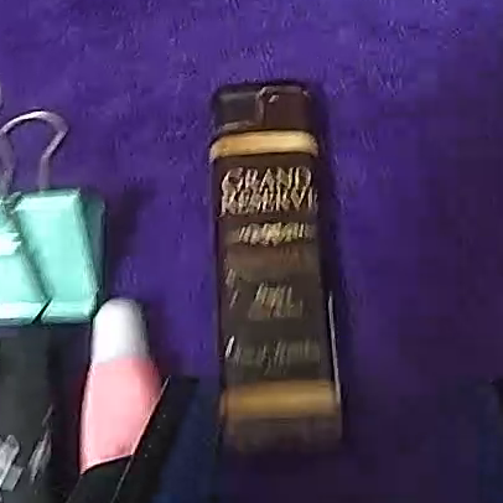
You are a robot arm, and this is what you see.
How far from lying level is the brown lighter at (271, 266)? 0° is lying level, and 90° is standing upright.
0°
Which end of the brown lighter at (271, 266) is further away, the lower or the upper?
upper
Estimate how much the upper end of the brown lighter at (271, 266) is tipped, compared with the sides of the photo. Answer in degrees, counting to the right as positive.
-3
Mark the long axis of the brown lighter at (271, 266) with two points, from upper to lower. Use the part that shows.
(263, 82) and (281, 449)
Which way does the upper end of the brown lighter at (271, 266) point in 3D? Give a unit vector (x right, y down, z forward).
x=-0.03, y=-0.91, z=0.41
